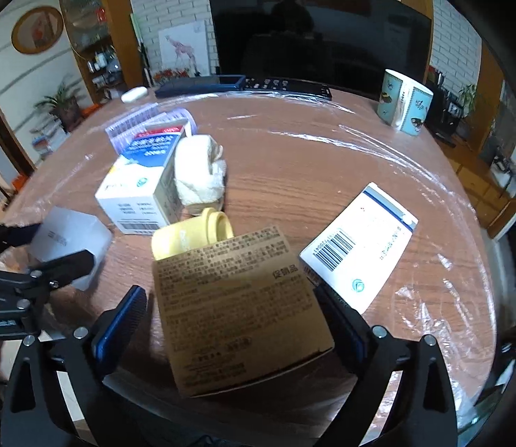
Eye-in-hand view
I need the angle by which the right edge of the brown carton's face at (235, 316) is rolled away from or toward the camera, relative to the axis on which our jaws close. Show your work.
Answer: Normal (right, down, forward): [0.04, -0.57, -0.82]
Line between the fingertips: [0.99, 0.01, 0.13]
Result: 4° toward
